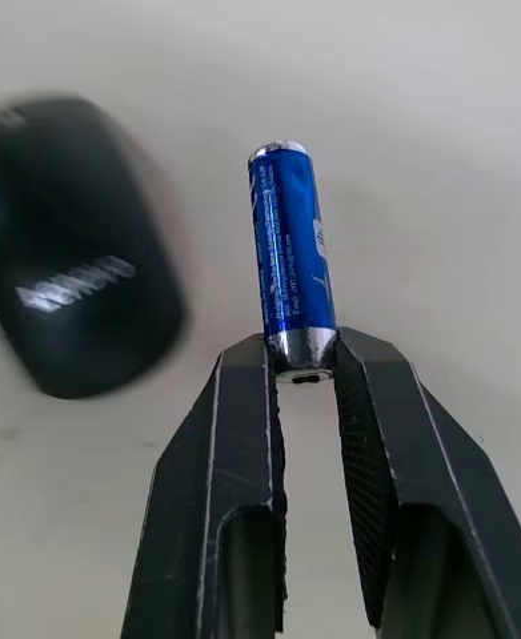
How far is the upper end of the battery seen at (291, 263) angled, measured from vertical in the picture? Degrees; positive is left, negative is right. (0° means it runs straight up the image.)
6
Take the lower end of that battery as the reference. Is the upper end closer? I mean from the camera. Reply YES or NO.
NO
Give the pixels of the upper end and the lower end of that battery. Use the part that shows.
(277, 141) and (304, 381)
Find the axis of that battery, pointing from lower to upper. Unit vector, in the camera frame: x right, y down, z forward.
[-0.08, -0.95, 0.30]
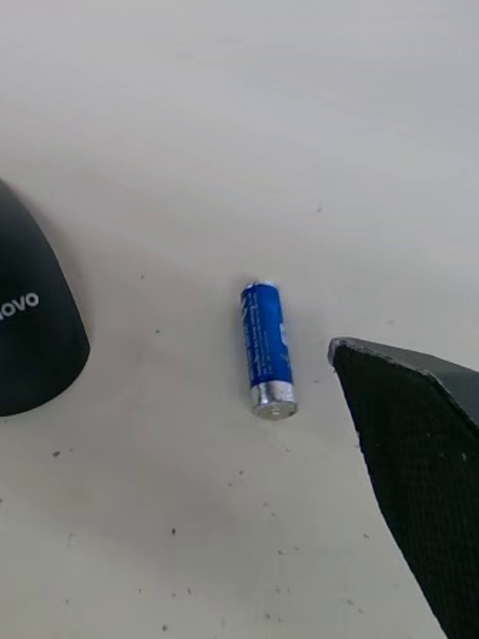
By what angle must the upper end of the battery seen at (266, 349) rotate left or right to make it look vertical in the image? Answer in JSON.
{"turn": "right", "degrees": 8}
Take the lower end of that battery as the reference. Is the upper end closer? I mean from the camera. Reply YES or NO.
NO
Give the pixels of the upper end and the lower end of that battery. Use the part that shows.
(256, 282) and (276, 419)
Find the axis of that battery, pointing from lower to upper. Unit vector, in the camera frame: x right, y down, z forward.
[-0.10, -0.83, 0.54]
